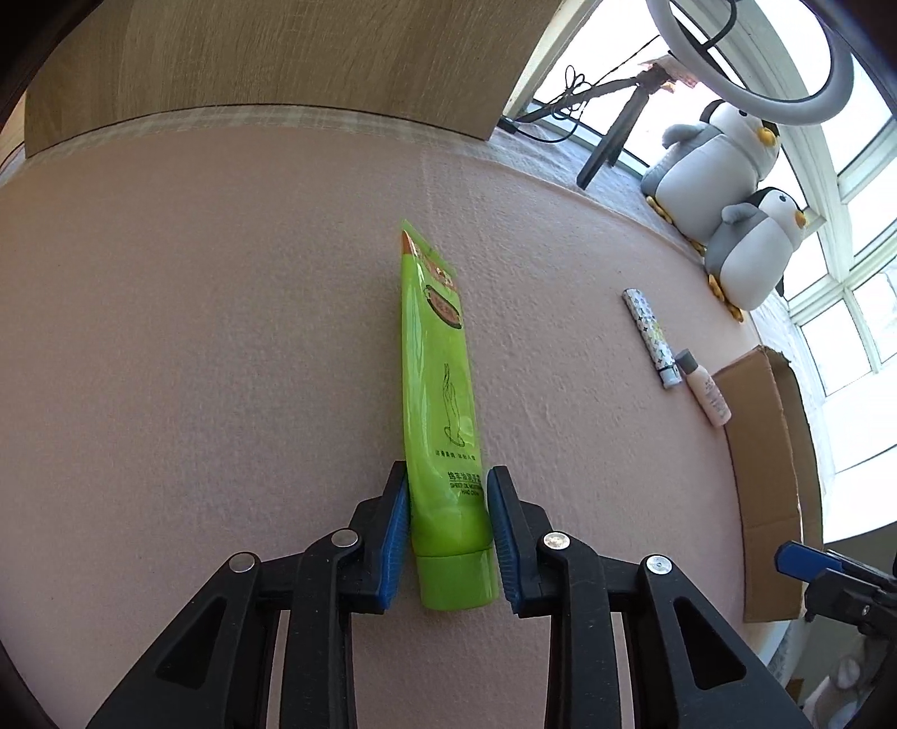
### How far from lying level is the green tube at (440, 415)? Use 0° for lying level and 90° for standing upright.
1 degree.

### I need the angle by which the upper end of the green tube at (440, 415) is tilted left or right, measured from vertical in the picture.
6 degrees left.

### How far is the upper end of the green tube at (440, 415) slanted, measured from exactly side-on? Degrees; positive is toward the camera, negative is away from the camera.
-23

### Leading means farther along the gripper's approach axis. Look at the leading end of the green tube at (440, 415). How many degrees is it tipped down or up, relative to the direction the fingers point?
53 degrees up.

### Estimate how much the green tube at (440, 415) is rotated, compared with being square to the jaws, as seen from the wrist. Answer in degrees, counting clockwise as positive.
-7

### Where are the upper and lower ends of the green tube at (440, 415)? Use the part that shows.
(422, 219) and (461, 609)

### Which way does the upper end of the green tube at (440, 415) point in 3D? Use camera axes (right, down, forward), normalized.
[-0.10, -0.90, 0.41]

